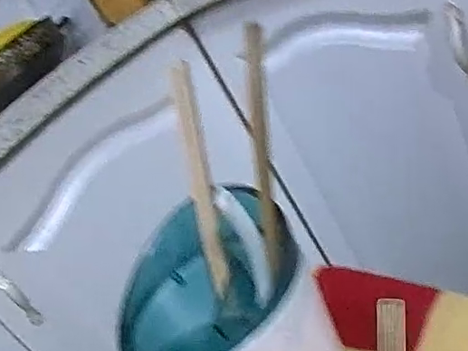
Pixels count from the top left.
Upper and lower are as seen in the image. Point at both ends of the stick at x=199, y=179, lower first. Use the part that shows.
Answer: x=223, y=298 and x=180, y=60
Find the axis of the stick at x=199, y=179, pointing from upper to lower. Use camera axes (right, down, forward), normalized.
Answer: (0.18, 0.98, 0.06)
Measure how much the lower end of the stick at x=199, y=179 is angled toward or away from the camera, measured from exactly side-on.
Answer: 3° away
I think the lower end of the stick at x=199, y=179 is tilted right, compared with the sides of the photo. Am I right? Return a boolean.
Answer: true
